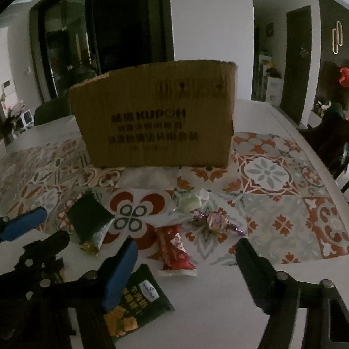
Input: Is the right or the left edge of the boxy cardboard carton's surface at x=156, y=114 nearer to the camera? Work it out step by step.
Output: Normal (right, down, forward): (-0.13, 0.66, -0.74)
Result: Right
